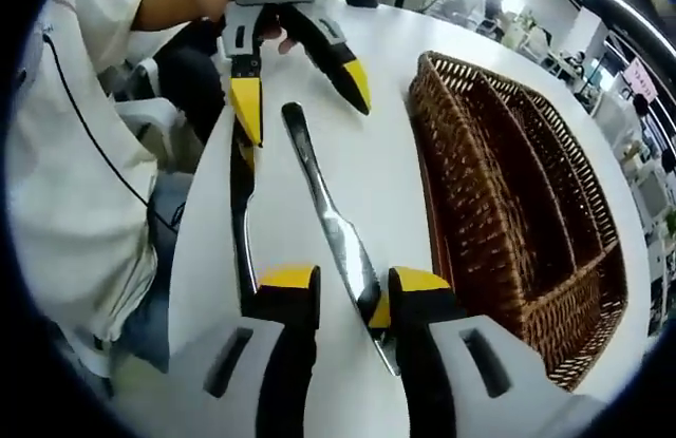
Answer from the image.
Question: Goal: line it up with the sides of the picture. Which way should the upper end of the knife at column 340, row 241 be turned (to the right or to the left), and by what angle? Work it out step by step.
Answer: Ends: upper column 289, row 102; lower column 400, row 372
Result: turn it right by 22 degrees

